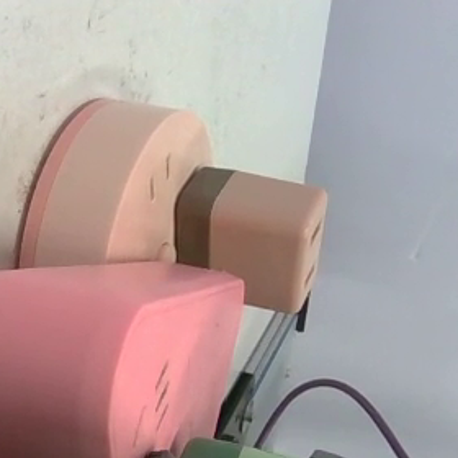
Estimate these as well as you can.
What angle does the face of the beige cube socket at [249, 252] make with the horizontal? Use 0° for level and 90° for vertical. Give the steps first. Normal (right, down, forward): x=-0.28, y=0.46, z=-0.84
Up: x=0.95, y=0.18, z=-0.25
Result: 89 degrees
